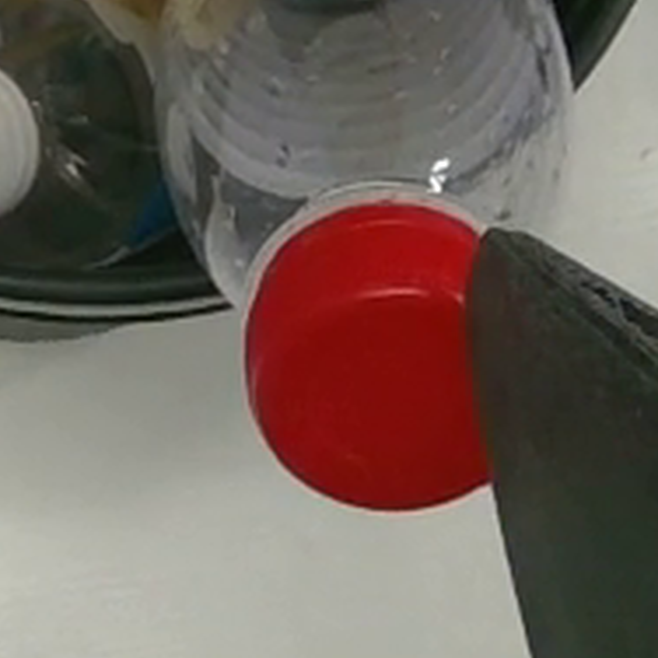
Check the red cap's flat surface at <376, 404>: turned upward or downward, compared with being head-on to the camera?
down
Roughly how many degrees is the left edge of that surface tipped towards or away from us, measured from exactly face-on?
2° towards
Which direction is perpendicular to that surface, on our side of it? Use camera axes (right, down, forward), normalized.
[0.00, 0.48, -0.88]
